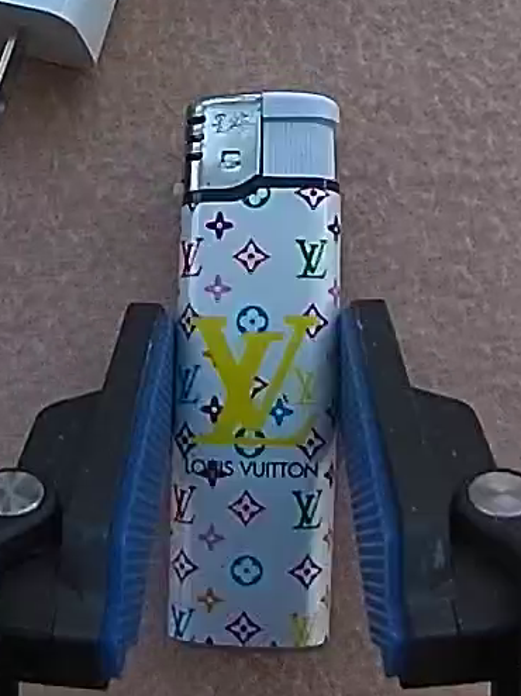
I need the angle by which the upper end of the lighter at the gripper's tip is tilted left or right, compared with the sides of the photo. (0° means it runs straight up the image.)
right by 3°
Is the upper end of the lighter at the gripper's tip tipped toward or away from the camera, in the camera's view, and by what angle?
toward by 2°
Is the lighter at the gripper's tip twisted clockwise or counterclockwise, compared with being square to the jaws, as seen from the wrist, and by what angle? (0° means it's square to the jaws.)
clockwise by 3°
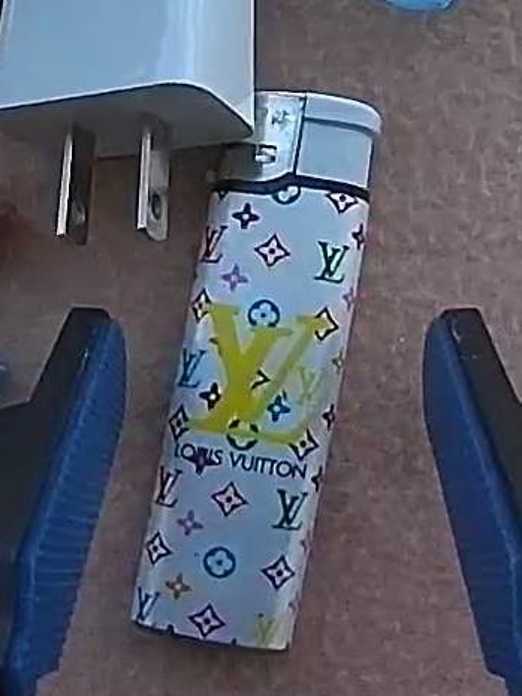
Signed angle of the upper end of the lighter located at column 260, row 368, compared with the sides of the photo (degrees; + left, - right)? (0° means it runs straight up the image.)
-10
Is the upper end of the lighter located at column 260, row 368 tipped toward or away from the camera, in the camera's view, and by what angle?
away by 4°
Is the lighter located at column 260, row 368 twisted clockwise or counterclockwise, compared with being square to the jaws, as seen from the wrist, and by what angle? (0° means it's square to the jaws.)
clockwise by 12°
